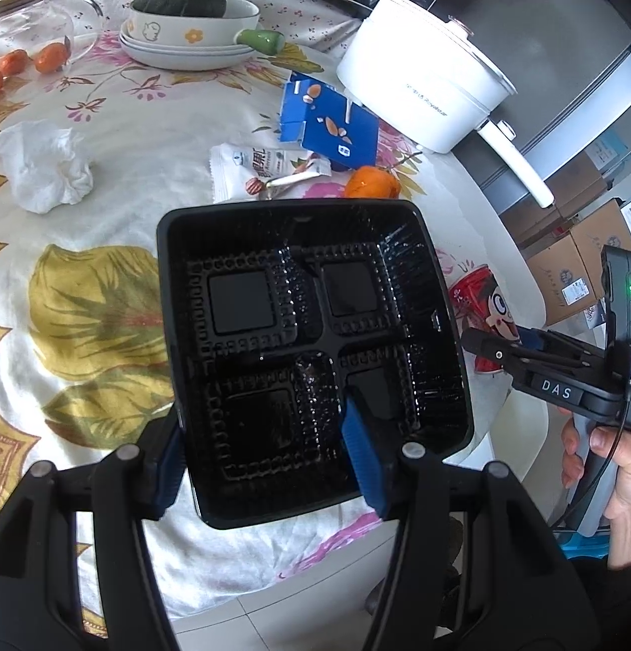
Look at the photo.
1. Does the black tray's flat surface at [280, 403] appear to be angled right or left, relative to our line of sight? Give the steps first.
Normal (right, down, forward): x=0.31, y=-0.16, z=-0.94
Result: Right
